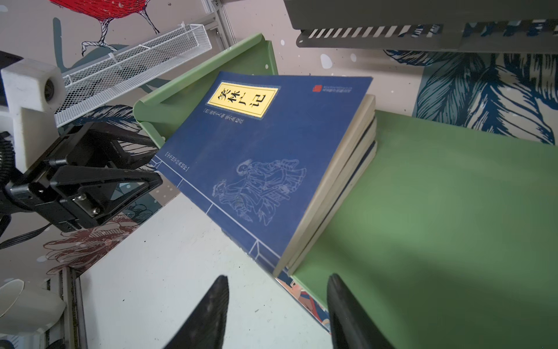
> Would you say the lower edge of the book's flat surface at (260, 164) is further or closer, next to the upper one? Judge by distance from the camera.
Closer
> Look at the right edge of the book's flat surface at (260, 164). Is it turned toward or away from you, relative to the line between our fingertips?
Toward me
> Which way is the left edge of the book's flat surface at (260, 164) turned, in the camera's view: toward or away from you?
Away from me
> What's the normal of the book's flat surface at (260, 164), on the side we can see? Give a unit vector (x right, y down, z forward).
(-0.43, -0.43, -0.80)
